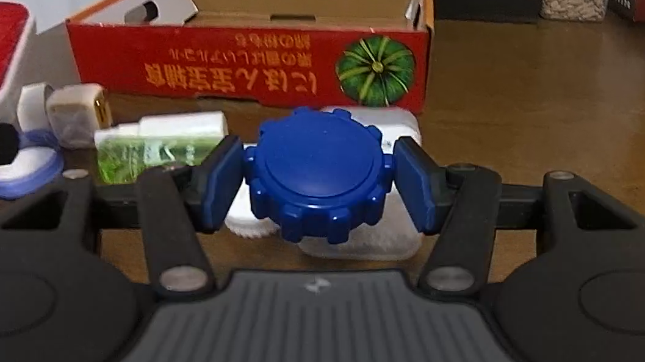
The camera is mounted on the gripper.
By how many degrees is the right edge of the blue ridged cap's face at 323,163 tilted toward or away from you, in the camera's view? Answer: Away from me by 7 degrees.
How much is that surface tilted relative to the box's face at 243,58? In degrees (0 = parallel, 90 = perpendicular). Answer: 79 degrees.
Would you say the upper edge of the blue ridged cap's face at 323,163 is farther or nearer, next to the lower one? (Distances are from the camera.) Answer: Farther.
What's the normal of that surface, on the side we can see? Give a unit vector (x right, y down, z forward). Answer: x=0.09, y=-0.58, z=-0.81
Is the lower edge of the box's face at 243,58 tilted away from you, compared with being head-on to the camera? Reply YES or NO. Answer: YES
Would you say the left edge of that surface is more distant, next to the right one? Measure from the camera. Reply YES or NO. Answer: YES
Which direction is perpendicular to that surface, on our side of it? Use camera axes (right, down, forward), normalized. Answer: x=-0.19, y=0.66, z=-0.73
